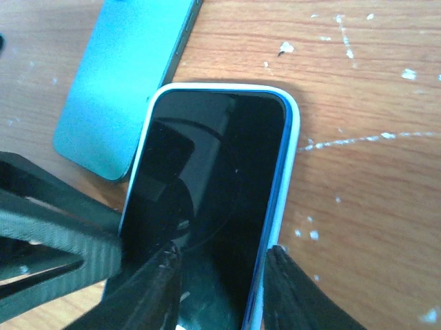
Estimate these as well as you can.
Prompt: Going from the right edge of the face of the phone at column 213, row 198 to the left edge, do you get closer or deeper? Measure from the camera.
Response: Deeper

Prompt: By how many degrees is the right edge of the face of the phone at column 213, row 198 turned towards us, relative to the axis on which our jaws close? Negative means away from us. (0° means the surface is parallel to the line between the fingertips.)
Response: 23

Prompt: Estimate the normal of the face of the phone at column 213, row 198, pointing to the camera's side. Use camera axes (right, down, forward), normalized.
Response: [-0.41, -0.15, -0.90]

